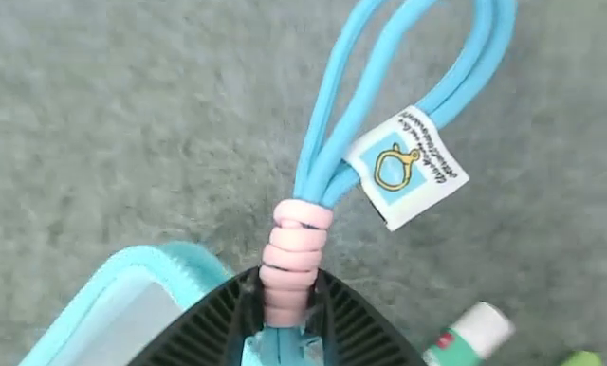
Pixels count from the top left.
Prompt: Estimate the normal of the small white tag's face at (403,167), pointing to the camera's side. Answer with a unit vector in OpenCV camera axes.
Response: (-0.15, -0.06, -0.99)

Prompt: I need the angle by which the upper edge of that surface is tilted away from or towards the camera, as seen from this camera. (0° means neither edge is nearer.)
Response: 5 degrees away from the camera.

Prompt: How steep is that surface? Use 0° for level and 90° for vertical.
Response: 10 degrees.

